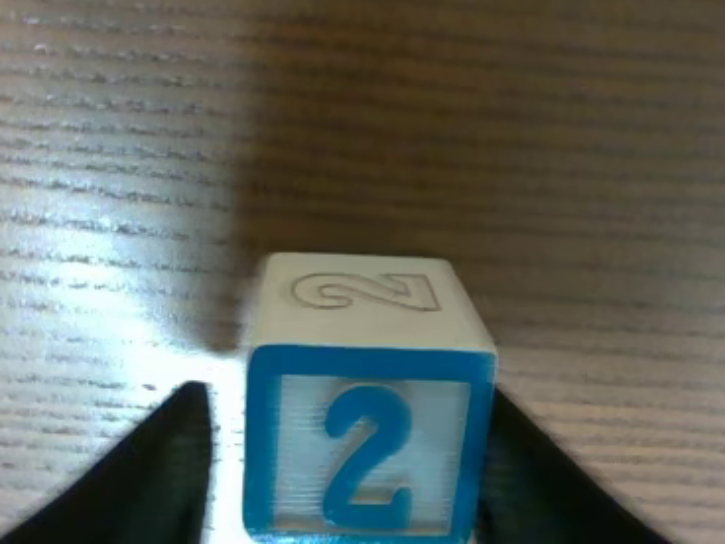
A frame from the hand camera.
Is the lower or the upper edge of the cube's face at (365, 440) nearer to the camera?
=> the upper edge
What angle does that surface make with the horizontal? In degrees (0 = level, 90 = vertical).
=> 5°
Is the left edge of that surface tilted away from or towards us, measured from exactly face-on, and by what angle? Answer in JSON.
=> {"direction": "towards", "degrees": 3}
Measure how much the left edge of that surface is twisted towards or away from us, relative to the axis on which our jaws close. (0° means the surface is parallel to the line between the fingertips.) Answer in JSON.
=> {"direction": "none", "degrees": 0}
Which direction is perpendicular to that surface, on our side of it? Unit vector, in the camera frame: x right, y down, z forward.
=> (0.05, 0.30, -0.95)
